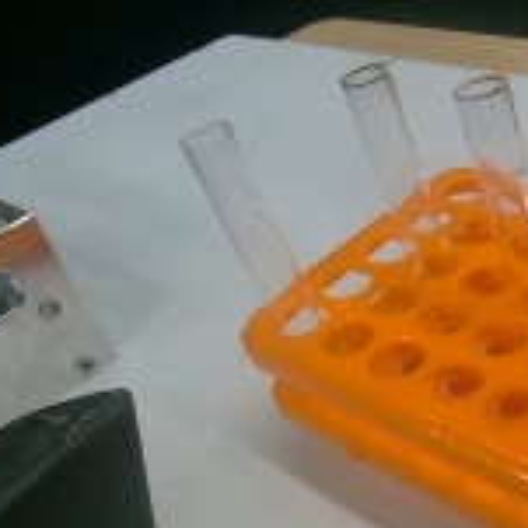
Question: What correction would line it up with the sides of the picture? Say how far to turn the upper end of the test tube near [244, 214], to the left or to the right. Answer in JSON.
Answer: {"turn": "right", "degrees": 28}

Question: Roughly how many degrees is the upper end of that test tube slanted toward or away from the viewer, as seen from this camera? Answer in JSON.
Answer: {"direction": "toward", "degrees": 25}

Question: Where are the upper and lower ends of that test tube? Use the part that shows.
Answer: [200, 129] and [285, 293]

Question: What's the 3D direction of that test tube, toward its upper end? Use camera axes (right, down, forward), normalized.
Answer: x=-0.40, y=-0.79, z=-0.47

